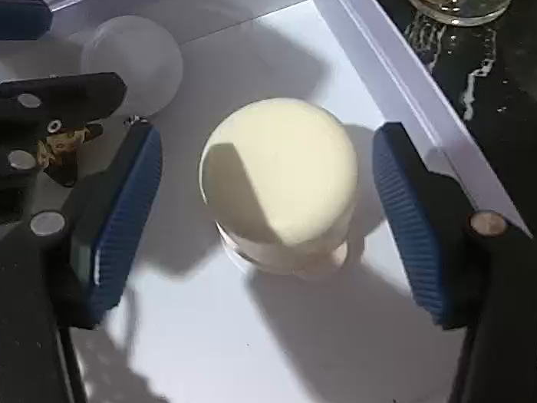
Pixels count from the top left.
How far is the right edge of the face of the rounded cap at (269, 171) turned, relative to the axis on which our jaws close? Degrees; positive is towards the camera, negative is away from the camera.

10

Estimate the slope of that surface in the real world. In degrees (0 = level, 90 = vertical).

4°.

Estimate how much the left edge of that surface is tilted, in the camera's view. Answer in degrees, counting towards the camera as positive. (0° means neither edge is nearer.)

-10

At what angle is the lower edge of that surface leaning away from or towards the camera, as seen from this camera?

20° towards.

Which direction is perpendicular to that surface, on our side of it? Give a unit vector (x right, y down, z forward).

[-0.16, -0.28, -0.95]

